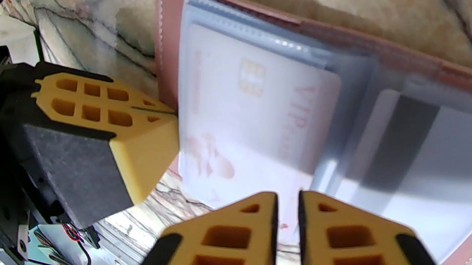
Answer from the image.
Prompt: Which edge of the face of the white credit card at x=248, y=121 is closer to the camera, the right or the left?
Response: Right

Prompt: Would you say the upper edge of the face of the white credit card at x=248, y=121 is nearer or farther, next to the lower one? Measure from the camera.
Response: Nearer

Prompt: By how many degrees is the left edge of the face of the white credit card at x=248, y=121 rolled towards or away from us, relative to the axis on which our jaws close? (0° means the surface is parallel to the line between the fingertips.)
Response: 22 deg away

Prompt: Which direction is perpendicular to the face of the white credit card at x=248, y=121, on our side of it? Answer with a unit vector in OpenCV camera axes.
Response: [-0.51, 0.51, -0.70]

